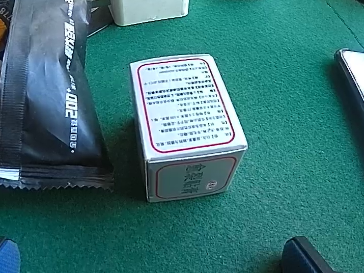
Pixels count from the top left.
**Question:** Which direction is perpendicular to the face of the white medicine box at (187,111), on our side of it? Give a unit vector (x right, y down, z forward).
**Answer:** x=0.06, y=-0.54, z=-0.84

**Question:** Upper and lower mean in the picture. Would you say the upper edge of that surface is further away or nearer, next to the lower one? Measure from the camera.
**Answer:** Further away

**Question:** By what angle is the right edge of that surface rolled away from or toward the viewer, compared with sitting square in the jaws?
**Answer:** Toward by 1°

